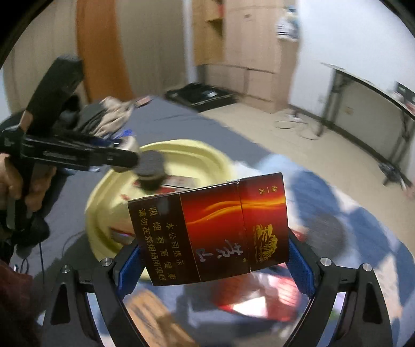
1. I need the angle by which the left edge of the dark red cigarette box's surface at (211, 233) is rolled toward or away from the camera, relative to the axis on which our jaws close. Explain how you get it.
Normal (right, down, forward): x=0.00, y=-0.01, z=-1.00
Line between the fingertips: x=1.00, y=0.00, z=-0.05
Result: Toward by 3°.
